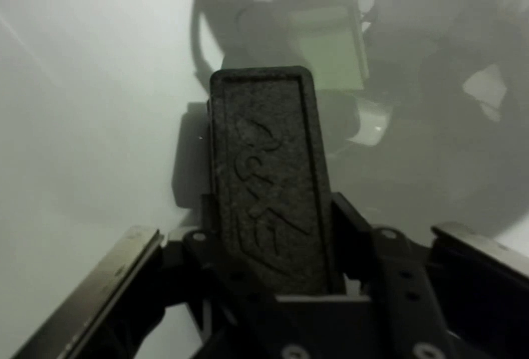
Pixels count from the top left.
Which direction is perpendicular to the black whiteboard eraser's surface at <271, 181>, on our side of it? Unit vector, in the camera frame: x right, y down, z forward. (0.18, -0.33, -0.93)
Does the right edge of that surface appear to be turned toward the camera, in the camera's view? No
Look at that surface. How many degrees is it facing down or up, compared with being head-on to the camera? 19 deg up
